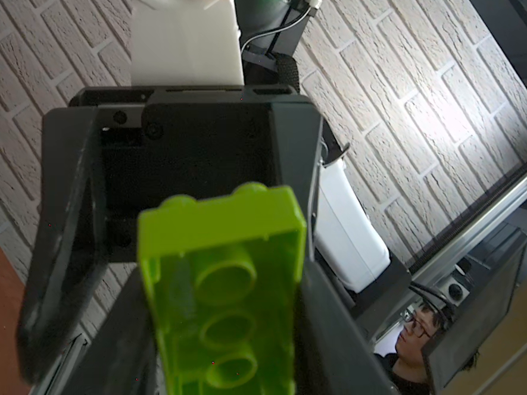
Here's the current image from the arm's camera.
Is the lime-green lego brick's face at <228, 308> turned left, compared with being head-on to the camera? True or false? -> False
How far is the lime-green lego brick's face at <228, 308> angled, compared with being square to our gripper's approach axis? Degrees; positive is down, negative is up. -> -5
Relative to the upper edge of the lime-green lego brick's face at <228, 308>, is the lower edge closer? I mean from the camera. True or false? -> False
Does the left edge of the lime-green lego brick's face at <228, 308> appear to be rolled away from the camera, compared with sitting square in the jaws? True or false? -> False
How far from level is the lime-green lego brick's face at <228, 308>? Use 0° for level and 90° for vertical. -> 77 degrees
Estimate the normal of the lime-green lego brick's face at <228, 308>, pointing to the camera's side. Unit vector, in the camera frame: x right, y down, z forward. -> (0.23, 0.65, -0.73)
